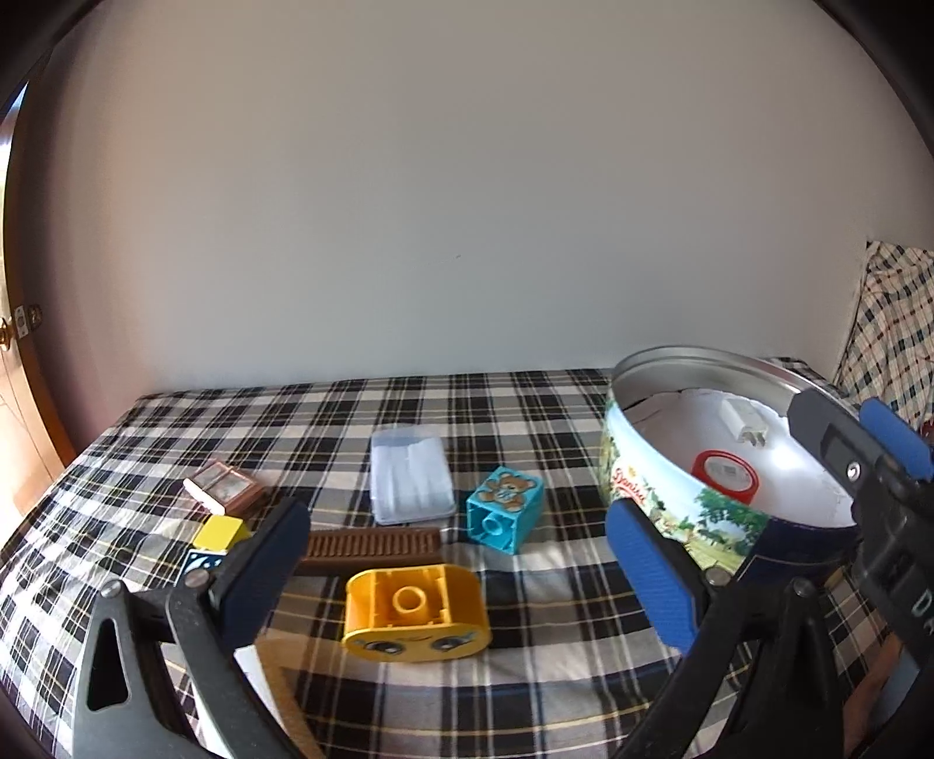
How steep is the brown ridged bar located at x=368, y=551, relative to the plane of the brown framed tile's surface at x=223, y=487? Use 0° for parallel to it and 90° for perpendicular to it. 3°
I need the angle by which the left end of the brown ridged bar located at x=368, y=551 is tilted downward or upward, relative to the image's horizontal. downward by 5°
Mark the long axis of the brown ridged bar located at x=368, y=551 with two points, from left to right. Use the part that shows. x=293, y=554 and x=443, y=542
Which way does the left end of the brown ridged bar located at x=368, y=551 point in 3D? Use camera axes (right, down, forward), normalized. x=-0.98, y=0.12, z=-0.12
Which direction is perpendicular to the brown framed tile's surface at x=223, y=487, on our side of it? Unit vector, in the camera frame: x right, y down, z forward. x=-0.02, y=-0.92, z=-0.39
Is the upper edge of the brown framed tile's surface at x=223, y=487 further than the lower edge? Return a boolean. true
